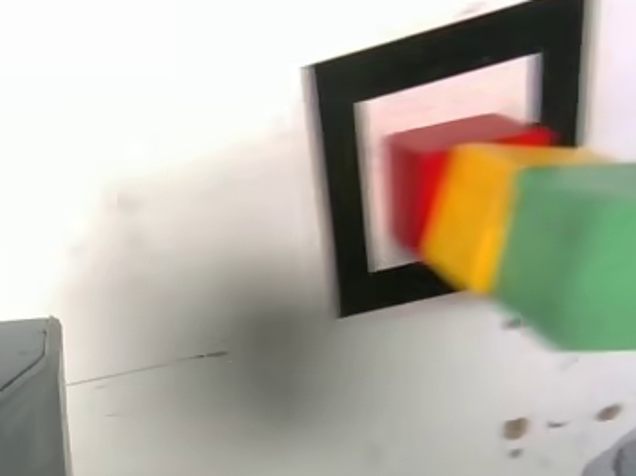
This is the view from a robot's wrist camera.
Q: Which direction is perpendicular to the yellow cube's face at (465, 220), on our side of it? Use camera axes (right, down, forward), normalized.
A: x=-0.96, y=-0.02, z=-0.29
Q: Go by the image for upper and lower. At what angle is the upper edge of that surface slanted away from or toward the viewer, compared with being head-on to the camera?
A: Away from the viewer by 4°
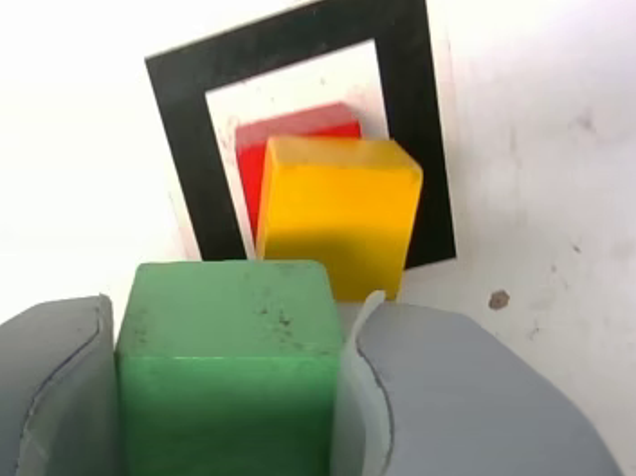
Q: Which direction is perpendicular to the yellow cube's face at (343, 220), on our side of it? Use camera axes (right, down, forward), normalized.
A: x=0.13, y=0.38, z=-0.91
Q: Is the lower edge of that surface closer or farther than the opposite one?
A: Farther
